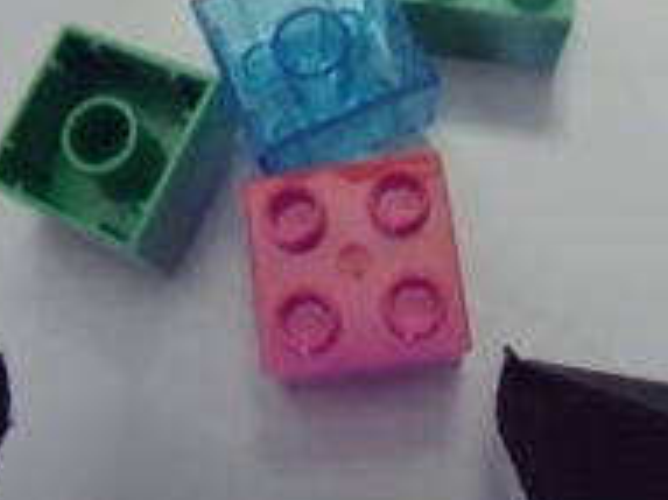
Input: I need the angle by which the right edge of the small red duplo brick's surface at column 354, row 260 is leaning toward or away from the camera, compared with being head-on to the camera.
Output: toward the camera by 3°
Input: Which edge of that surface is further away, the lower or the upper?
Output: the upper edge
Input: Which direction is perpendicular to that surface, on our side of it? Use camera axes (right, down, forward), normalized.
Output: (-0.08, -0.21, -0.97)
